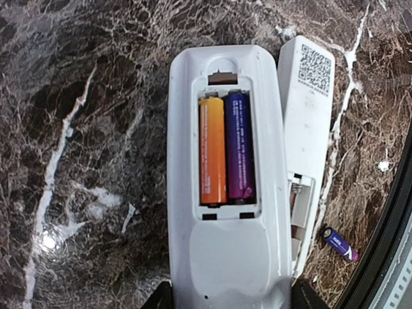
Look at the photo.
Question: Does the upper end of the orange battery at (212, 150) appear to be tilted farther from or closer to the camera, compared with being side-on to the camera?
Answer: Farther

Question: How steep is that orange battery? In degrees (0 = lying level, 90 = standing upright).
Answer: 8 degrees

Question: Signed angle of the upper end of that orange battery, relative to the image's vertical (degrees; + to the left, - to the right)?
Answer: 2

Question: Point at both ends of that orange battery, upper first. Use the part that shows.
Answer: (211, 96) and (214, 204)

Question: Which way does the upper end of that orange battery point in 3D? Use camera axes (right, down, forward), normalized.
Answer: [-0.02, -0.98, 0.20]

